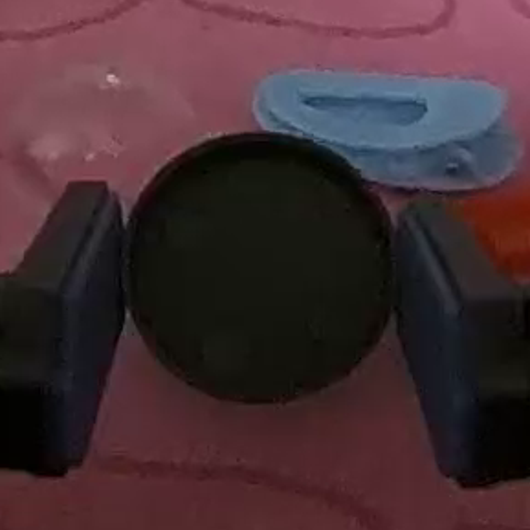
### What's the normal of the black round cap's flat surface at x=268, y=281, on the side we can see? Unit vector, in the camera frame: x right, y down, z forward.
[-0.07, 0.08, -0.99]

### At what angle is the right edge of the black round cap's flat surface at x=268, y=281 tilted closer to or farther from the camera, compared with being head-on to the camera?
4 degrees closer

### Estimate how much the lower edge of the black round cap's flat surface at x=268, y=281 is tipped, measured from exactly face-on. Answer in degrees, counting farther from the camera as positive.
5

